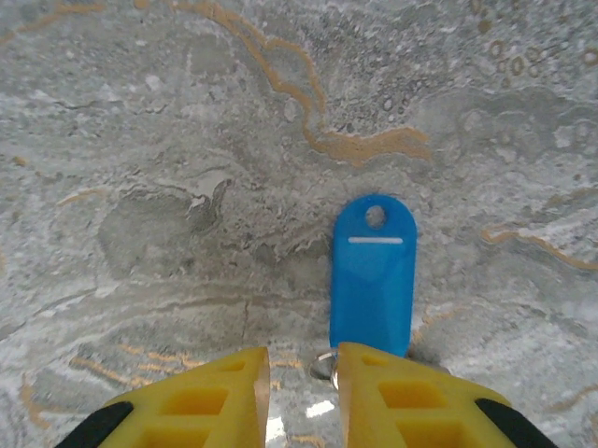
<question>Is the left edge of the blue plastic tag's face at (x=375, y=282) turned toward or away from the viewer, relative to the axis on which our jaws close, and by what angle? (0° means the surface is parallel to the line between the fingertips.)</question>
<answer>6° toward</answer>
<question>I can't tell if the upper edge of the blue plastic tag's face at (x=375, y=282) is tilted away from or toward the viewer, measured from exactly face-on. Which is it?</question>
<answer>toward</answer>
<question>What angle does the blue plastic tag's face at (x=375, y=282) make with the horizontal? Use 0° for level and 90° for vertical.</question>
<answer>2°</answer>
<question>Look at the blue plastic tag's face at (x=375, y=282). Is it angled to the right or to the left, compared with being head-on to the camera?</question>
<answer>right</answer>
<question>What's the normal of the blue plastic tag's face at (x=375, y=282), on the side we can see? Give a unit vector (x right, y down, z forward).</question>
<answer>(0.10, 0.16, -0.98)</answer>
